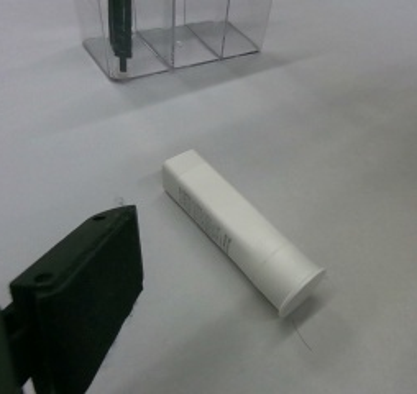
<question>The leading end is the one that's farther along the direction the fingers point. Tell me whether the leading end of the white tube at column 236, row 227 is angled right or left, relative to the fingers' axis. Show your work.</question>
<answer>Ends: left column 166, row 159; right column 307, row 295
Axis, right to left (right, down, forward): [-0.63, -0.61, 0.49]
Fingers: [0.14, -0.32, 0.94]
Result: Left.</answer>
